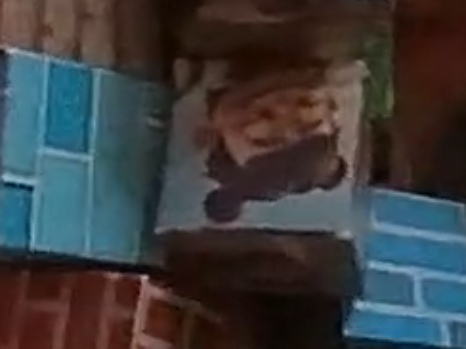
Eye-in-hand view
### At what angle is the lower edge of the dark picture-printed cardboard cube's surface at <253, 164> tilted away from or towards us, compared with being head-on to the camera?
Towards by 19°.

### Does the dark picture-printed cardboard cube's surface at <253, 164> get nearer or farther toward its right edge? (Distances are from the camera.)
Nearer.

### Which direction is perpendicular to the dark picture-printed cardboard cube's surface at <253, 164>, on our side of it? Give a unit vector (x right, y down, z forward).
x=-0.16, y=-0.32, z=-0.93

